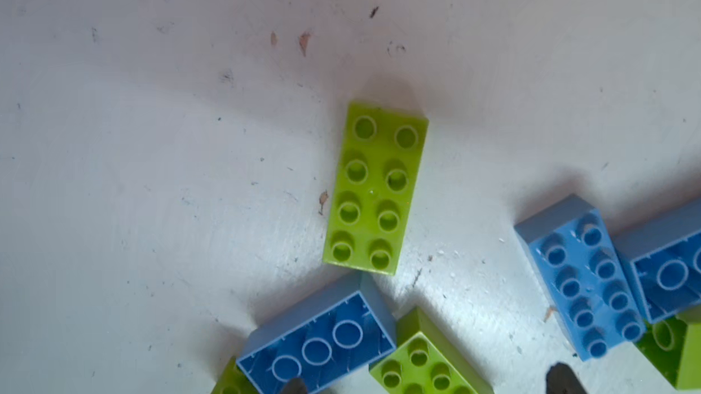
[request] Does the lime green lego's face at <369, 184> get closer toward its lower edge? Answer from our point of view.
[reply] no
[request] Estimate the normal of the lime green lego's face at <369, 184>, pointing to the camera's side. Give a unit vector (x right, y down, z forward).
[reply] x=-0.06, y=0.28, z=-0.96
